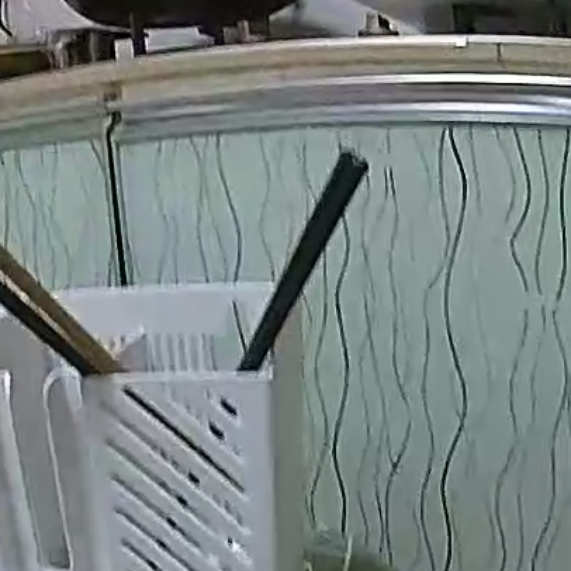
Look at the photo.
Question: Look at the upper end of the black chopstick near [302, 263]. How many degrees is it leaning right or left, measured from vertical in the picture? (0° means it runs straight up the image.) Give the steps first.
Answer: Ends: upper [358, 154]; lower [246, 373]
Result: right by 27°

